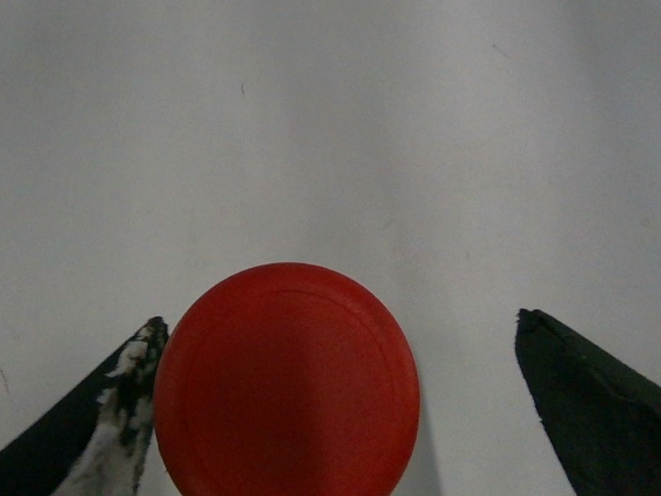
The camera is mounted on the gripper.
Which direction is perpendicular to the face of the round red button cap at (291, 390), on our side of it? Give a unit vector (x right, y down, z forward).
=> (0.16, -0.32, -0.93)
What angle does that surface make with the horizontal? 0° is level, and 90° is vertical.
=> 5°
